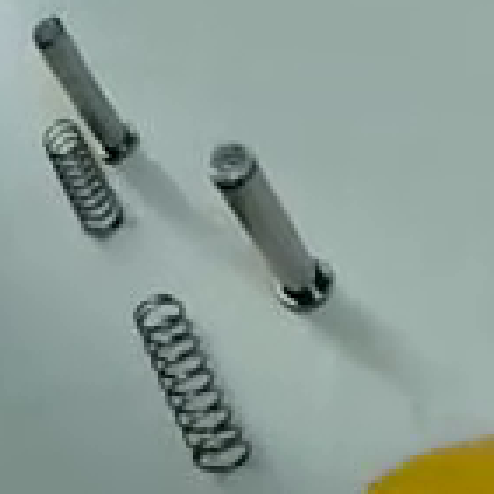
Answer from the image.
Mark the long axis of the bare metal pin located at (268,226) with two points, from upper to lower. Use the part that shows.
(221,145) and (319,305)

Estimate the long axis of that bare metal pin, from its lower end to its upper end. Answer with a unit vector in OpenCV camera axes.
(-0.35, -0.51, -0.78)

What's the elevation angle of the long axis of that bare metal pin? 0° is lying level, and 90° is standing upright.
89 degrees

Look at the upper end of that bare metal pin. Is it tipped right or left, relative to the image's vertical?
left

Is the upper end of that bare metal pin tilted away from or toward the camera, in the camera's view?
toward

